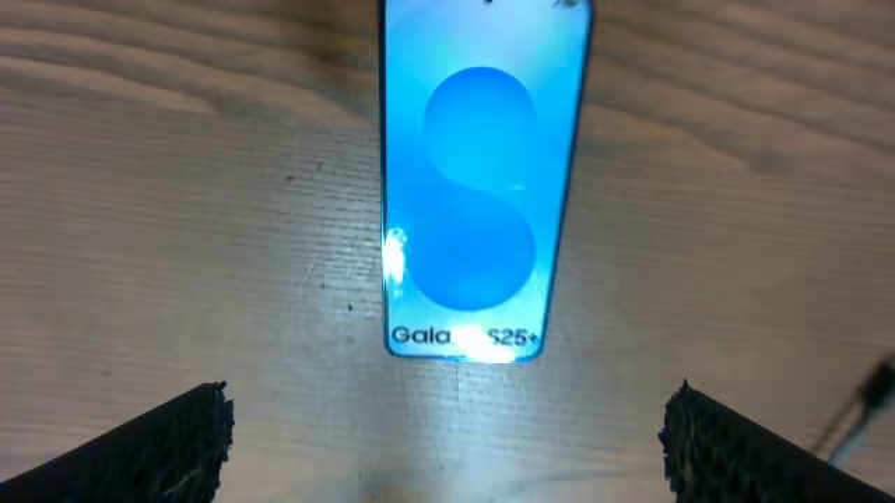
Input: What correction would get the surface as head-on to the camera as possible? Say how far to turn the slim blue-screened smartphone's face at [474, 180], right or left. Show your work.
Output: Normal (right, down, forward): [0.03, 0.40, -0.91]
Result: turn it left by 5 deg
